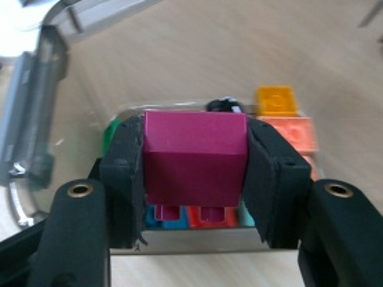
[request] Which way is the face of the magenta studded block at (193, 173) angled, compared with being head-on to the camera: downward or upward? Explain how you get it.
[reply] Normal (right, down, forward): (0.04, 0.51, -0.86)
Result: Downward
